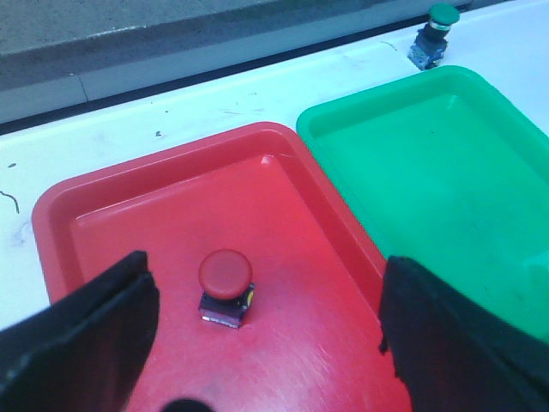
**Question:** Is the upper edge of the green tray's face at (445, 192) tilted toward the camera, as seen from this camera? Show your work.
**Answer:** Normal (right, down, forward): x=0.08, y=-0.54, z=-0.84
Result: no

